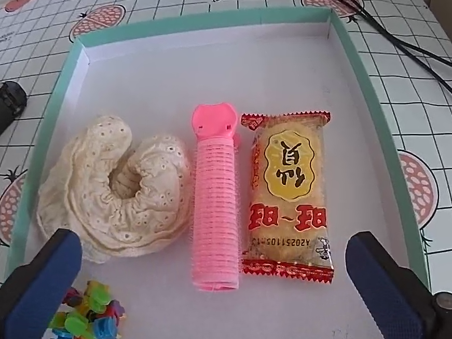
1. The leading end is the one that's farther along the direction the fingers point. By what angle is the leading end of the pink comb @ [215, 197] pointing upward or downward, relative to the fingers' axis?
Up by 41 degrees.
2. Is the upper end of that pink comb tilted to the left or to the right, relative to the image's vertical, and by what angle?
0 degrees.
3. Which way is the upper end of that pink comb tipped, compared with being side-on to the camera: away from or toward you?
Away.
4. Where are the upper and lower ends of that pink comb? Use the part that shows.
[214, 103] and [215, 290]
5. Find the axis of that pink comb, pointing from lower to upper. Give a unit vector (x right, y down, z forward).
[-0.03, -0.88, 0.48]
